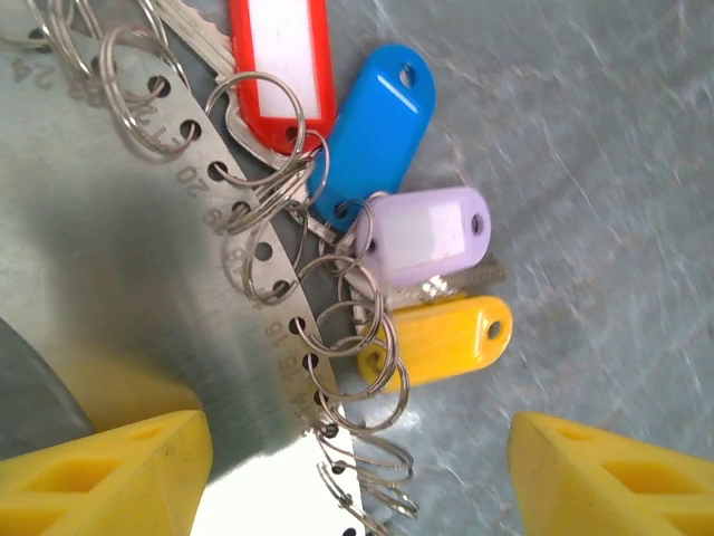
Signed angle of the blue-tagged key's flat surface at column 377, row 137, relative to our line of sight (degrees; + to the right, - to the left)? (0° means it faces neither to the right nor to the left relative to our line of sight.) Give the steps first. Normal (right, down, forward): (0.45, 0.08, -0.89)
Result: 29
